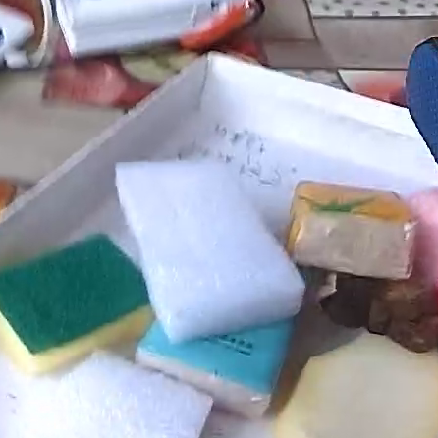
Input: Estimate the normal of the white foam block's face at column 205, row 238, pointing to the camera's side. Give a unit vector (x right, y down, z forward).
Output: [0.08, -0.65, -0.75]
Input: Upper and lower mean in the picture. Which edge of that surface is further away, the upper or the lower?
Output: Upper.
